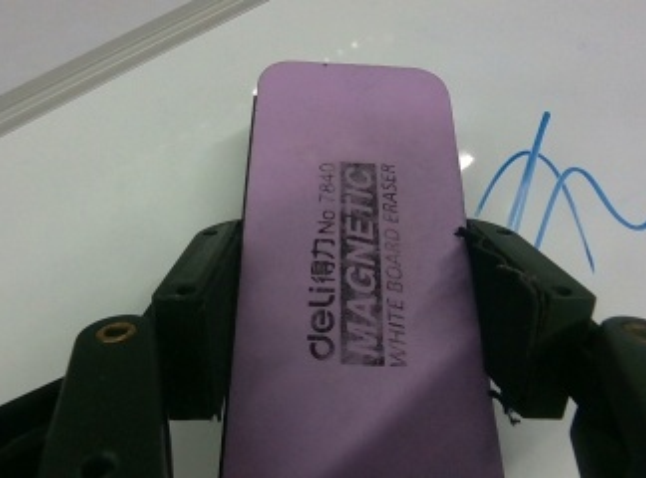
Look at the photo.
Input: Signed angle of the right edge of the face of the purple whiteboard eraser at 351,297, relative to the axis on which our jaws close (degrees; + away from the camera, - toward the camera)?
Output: 3
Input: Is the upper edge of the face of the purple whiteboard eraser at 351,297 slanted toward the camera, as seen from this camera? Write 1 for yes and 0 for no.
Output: 0
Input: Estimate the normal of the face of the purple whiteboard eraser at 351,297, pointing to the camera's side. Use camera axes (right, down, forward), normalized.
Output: x=0.07, y=-0.39, z=-0.92
